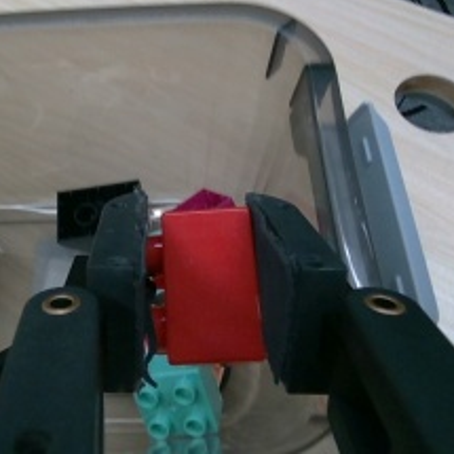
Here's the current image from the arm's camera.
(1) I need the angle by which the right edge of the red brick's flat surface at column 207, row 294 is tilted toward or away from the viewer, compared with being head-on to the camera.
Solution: away from the viewer by 3 degrees
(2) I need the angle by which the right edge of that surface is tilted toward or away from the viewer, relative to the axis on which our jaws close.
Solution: toward the viewer by 3 degrees
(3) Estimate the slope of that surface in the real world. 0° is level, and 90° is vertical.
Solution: 14 degrees
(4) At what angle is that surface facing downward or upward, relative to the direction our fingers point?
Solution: upward by 31 degrees
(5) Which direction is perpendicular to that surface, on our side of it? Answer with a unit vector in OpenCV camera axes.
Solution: x=0.10, y=-0.18, z=-0.98
